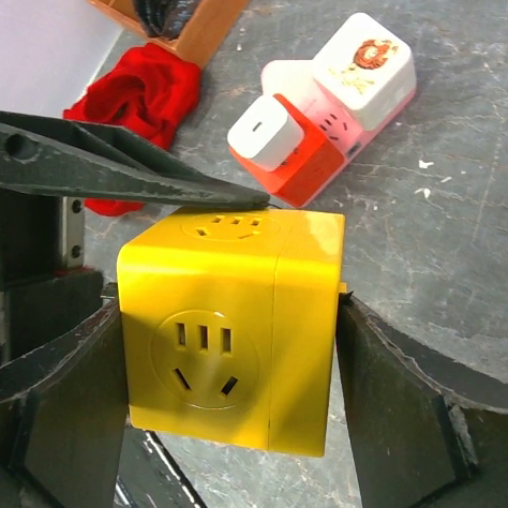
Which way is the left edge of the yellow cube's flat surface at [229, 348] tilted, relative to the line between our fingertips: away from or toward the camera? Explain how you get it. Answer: Normal (right, down, forward): x=-0.13, y=0.27, z=-0.95
Line between the fingertips: x=1.00, y=0.00, z=0.02
Result: away
